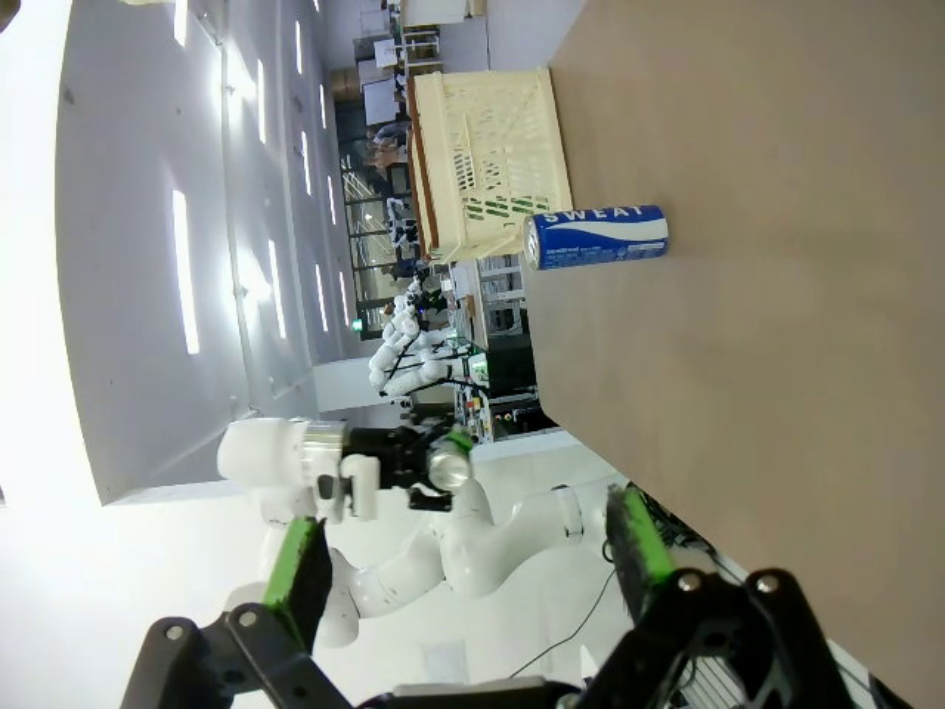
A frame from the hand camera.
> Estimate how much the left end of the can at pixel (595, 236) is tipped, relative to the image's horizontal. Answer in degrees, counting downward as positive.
6
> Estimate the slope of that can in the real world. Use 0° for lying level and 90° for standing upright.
87 degrees
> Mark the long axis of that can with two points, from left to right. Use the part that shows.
(523, 244) and (667, 230)
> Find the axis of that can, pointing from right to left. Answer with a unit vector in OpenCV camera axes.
x=-0.99, y=0.15, z=-0.06
